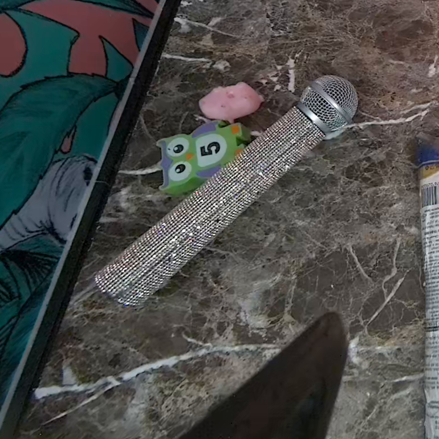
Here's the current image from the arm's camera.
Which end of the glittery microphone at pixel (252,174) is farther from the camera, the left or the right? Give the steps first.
Ends: right (351,84); left (113,298)
Axis, left to right (right, down, forward): x=0.66, y=-0.70, z=-0.25
Result: left
